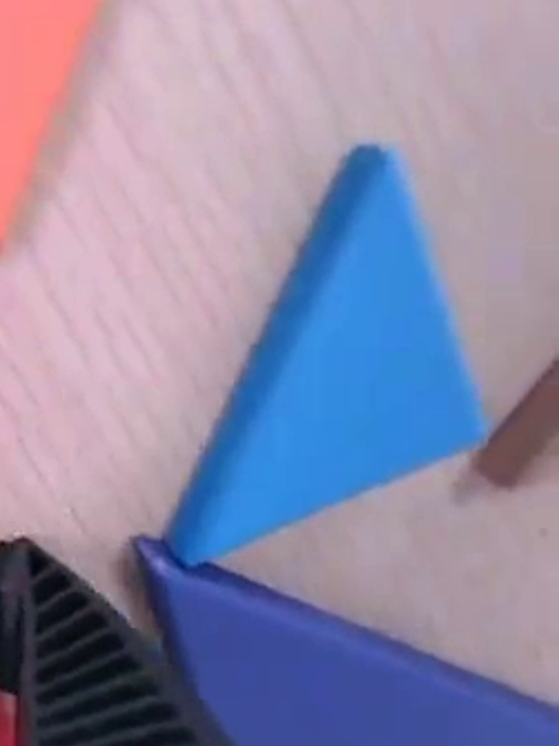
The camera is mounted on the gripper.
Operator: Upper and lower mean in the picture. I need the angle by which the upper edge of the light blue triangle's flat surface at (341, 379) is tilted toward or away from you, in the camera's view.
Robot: toward me by 22 degrees
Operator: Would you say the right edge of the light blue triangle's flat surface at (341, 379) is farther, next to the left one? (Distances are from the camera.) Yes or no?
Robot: yes
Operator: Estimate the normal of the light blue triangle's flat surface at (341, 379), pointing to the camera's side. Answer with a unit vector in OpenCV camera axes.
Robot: x=0.40, y=0.32, z=-0.86
